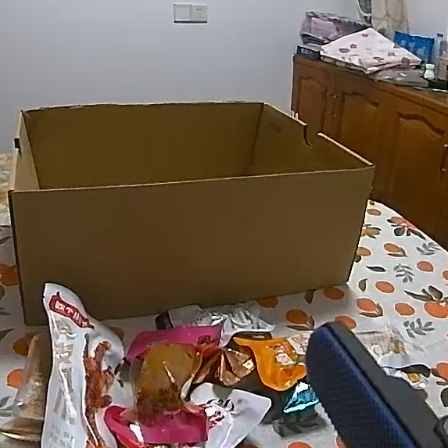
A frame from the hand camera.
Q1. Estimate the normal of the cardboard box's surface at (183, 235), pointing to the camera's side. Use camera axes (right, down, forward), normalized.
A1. x=0.35, y=0.50, z=-0.79

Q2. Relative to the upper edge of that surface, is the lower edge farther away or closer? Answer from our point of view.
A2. Farther away

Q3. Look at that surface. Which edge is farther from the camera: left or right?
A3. Right

